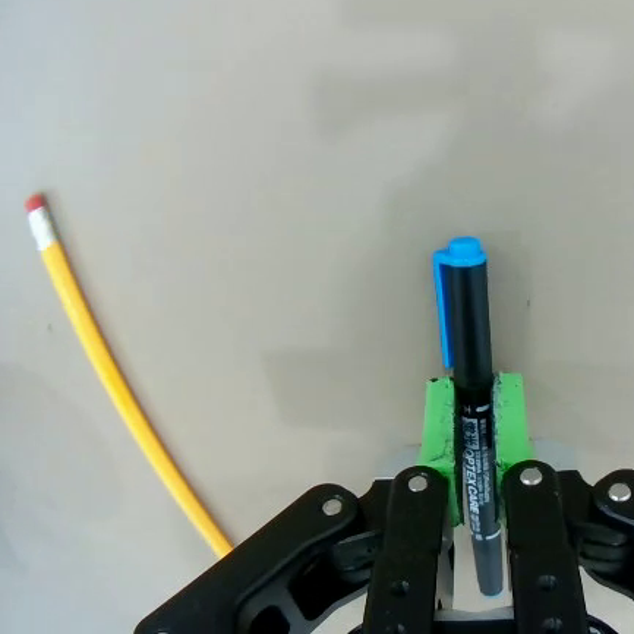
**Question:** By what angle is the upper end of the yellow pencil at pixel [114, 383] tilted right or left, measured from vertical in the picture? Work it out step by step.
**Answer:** Ends: upper [32, 196]; lower [226, 554]
Result: 28 degrees left.

